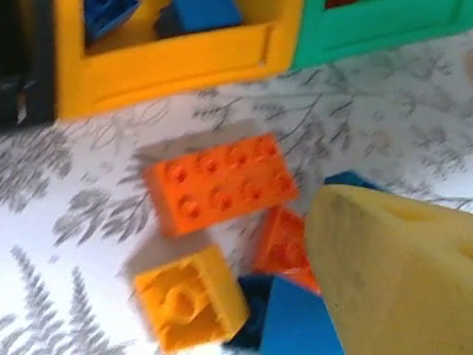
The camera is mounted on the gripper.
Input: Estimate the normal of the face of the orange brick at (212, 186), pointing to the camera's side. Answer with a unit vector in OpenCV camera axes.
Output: [0.44, -0.23, -0.87]
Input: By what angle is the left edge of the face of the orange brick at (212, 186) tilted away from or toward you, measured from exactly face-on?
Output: toward by 25°
